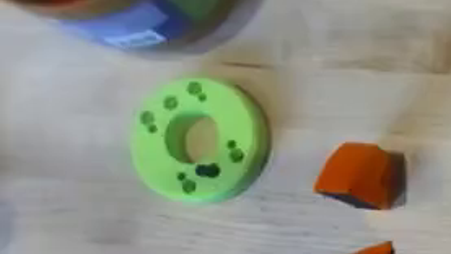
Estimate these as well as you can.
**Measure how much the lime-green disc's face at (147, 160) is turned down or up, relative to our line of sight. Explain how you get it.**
Normal (right, down, forward): (-0.45, -0.22, -0.86)
Result: 12 degrees up

